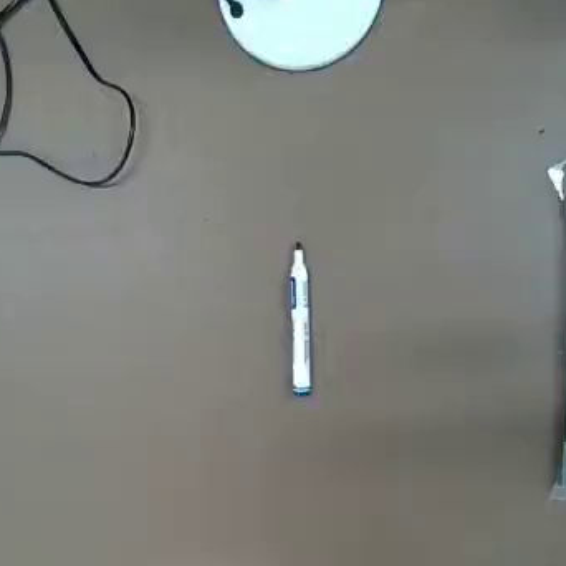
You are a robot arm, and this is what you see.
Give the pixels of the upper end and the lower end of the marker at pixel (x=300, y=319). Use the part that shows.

(x=298, y=242) and (x=302, y=394)

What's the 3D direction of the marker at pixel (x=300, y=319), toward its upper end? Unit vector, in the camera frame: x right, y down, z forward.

x=-0.04, y=-1.00, z=0.04

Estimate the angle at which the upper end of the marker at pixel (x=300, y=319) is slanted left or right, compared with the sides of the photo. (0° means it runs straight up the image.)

left by 1 degree

